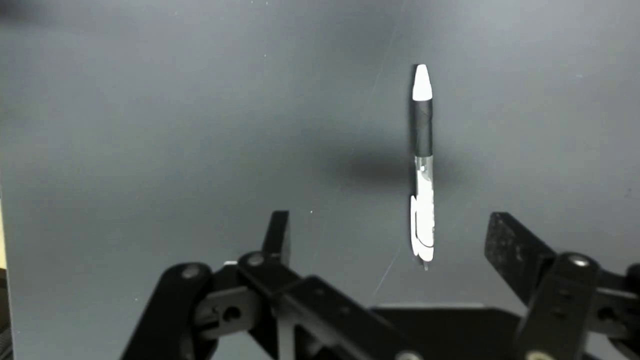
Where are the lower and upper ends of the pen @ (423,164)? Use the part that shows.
(423,261) and (422,64)
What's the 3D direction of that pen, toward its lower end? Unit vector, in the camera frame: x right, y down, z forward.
(0.12, 0.91, 0.39)
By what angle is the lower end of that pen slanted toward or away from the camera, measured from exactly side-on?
23 degrees away.
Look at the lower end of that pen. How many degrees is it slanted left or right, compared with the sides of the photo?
0 degrees.
